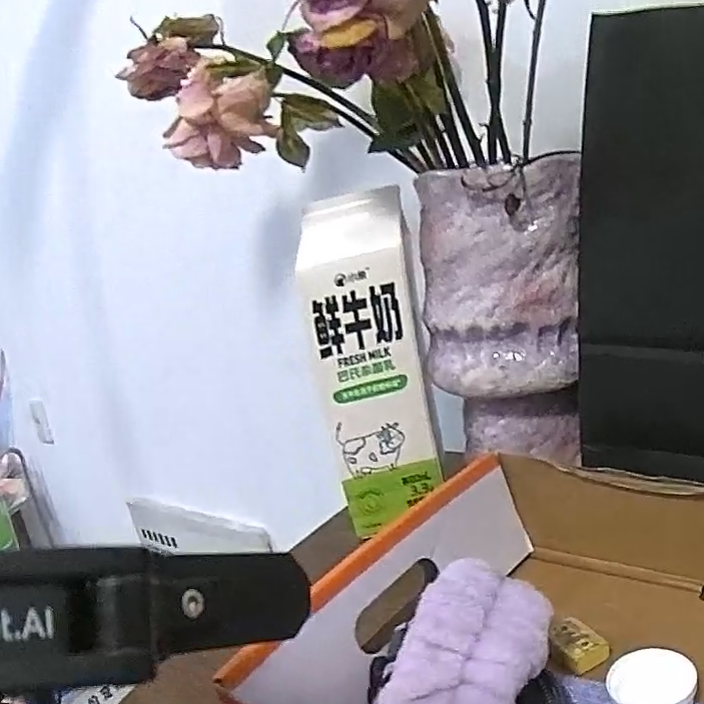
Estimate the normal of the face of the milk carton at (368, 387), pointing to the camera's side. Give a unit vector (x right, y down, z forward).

[-0.14, 0.24, -0.96]

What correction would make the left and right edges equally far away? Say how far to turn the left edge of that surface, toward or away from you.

Turn it toward me by 7°

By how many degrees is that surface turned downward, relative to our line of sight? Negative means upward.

16

